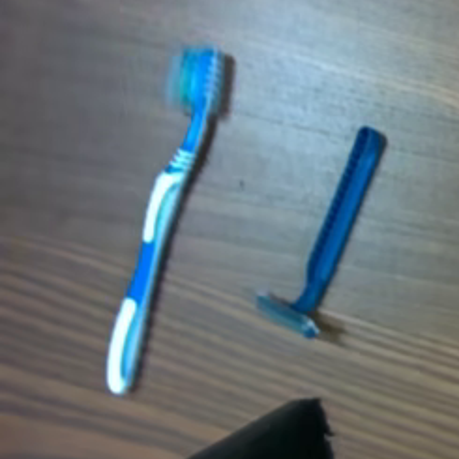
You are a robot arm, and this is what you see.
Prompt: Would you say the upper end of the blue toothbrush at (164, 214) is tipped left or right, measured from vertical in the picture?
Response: right

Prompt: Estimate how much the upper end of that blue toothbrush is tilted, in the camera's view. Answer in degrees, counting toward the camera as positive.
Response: 7

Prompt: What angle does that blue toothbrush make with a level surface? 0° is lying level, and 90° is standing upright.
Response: 1 deg

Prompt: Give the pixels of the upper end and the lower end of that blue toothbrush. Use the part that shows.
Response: (216, 49) and (108, 394)

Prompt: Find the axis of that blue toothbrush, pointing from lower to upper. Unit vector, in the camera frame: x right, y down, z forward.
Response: [0.25, -0.96, -0.12]

